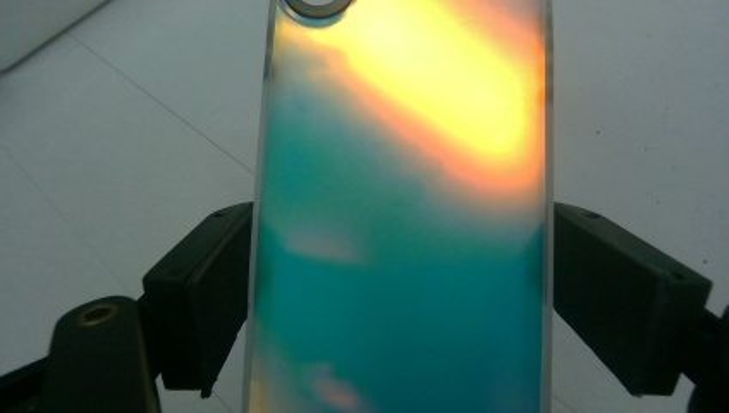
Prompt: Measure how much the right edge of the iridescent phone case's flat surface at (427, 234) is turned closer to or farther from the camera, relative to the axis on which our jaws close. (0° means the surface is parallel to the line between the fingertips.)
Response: Closer by 3°

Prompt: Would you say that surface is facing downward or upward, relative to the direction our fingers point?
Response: Up

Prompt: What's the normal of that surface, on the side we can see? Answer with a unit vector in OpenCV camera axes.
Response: (-0.04, -0.10, -0.99)

